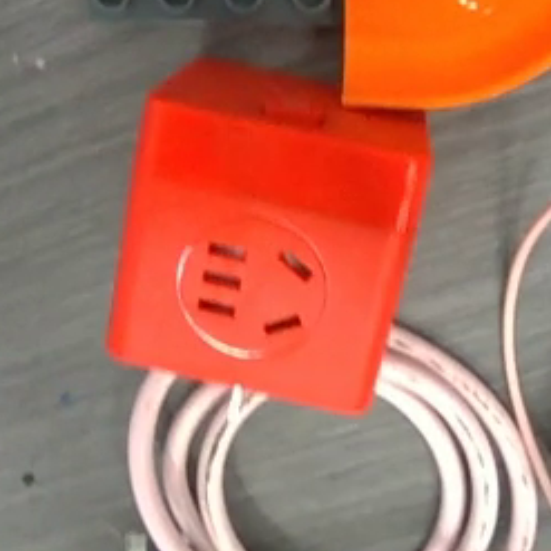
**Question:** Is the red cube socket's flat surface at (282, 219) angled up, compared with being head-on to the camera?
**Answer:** no

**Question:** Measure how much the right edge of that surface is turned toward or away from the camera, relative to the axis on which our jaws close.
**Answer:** 6 degrees toward the camera

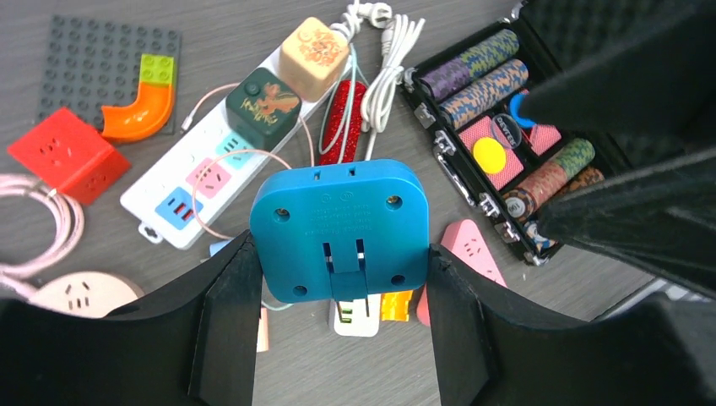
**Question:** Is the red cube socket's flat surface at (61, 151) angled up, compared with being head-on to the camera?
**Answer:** yes

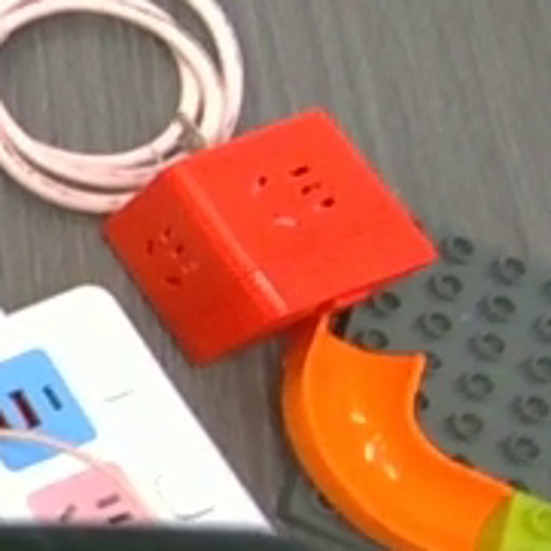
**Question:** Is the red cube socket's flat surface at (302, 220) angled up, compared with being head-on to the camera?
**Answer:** yes

